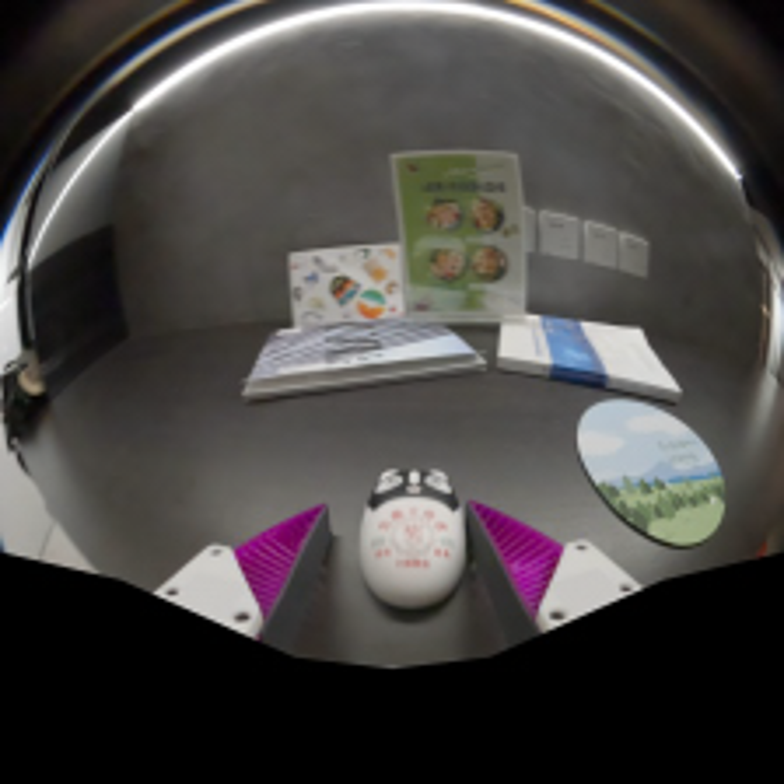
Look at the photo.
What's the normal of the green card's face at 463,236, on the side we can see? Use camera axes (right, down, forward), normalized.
(-0.14, 0.49, -0.86)
